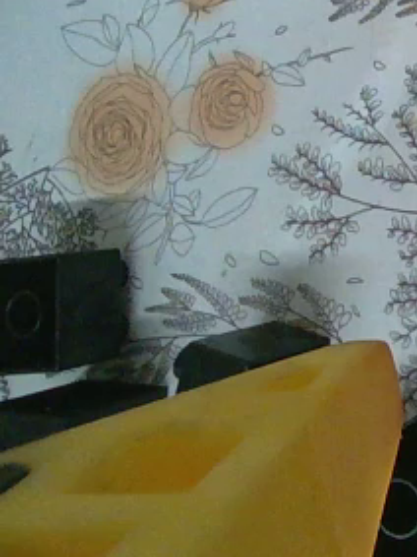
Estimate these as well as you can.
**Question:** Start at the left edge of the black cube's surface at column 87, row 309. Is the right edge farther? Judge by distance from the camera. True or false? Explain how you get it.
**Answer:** Normal (right, down, forward): x=0.75, y=-0.06, z=-0.66
Result: true

